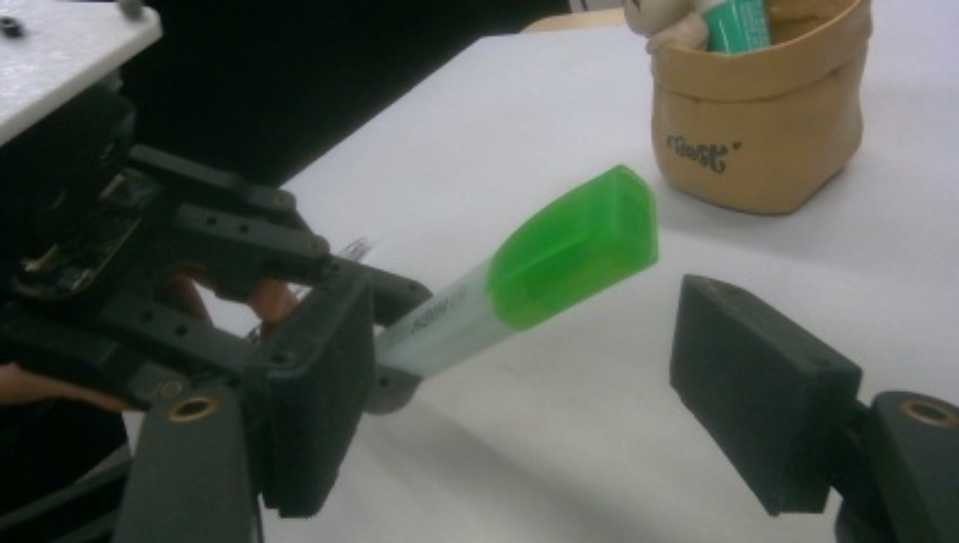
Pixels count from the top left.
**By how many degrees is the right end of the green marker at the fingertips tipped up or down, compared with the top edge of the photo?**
31 degrees up

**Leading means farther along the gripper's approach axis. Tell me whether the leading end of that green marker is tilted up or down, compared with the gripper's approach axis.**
Down

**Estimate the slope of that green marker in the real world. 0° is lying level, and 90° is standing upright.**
30 degrees

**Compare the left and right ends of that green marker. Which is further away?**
Left

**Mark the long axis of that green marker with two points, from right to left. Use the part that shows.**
(x=656, y=200) and (x=382, y=367)

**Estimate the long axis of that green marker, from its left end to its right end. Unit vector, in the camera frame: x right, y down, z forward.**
x=0.59, y=-0.41, z=-0.70

